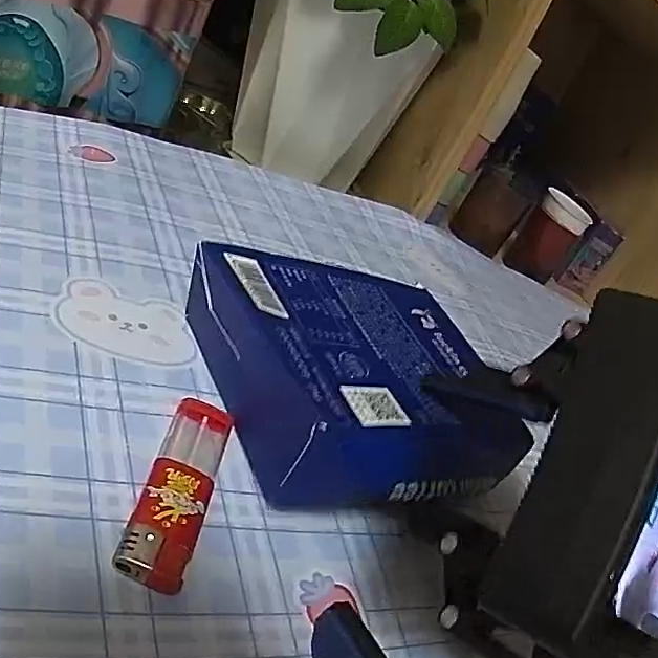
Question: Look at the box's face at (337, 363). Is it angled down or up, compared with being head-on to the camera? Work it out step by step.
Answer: Normal (right, down, forward): x=0.51, y=-0.71, z=-0.49
Result: Up.

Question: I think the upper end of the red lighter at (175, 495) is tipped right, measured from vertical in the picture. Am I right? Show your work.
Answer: Ends: upper (208, 403); lower (141, 586)
Result: Yes.

